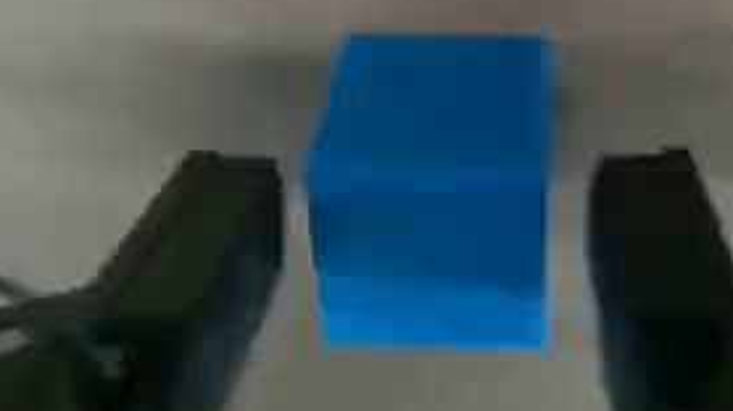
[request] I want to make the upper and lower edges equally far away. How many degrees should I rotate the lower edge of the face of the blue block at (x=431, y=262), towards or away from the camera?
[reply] turn it 42° towards the camera
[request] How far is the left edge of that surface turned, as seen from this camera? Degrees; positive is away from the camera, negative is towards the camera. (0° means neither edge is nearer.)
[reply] 7
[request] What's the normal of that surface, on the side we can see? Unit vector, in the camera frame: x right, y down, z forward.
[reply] (-0.15, 0.62, -0.77)
